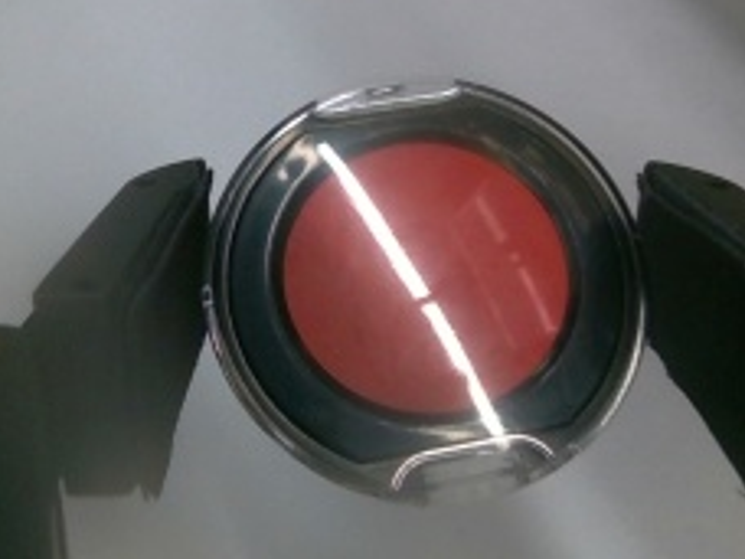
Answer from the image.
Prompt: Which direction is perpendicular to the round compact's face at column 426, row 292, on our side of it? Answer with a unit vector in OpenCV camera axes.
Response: [0.01, -0.06, -1.00]

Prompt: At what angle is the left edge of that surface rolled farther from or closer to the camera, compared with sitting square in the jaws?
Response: 1 degree farther from the camera

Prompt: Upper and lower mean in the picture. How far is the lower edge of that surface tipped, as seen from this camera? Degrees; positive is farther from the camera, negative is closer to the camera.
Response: -2

